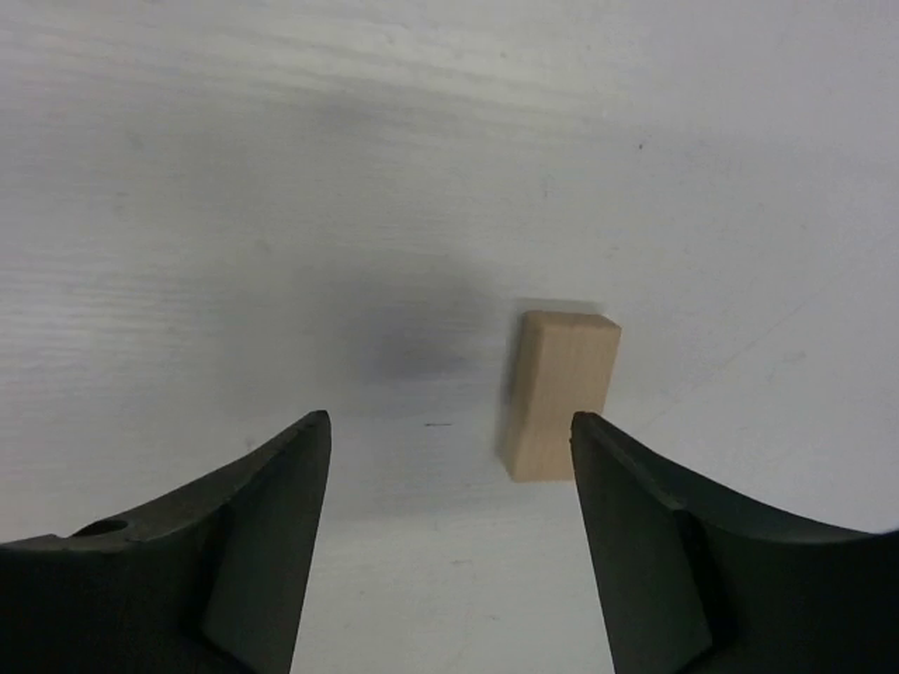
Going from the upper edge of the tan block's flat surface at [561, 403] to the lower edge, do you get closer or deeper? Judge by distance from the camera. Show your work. Normal (right, down, forward): [0.16, 0.30, -0.94]
Result: Deeper.
